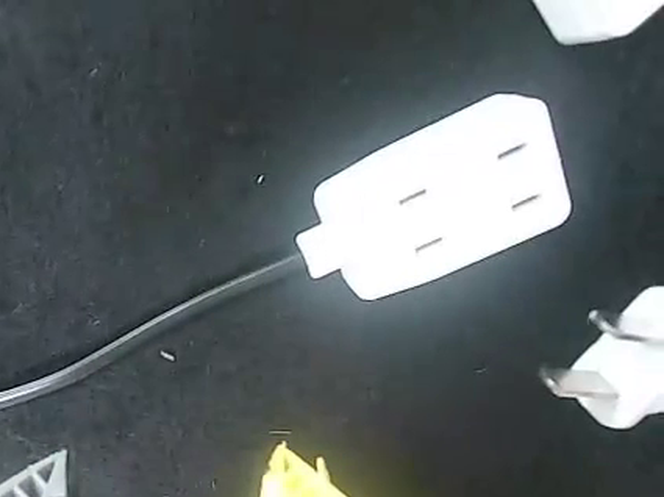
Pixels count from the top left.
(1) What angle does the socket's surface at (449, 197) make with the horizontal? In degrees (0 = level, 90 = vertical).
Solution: 5 degrees
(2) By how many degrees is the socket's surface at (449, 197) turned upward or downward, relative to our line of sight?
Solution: down by 14 degrees
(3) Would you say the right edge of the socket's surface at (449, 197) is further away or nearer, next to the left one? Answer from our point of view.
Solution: further away
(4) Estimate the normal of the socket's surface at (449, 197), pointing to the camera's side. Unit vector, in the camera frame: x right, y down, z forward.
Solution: x=0.18, y=0.28, z=-0.94
